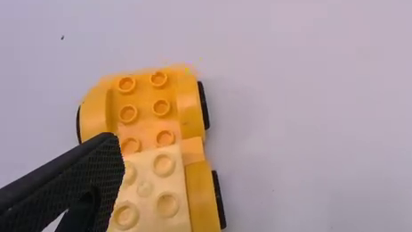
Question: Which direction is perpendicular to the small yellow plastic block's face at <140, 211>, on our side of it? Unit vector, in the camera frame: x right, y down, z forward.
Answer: x=0.02, y=-0.33, z=-0.94

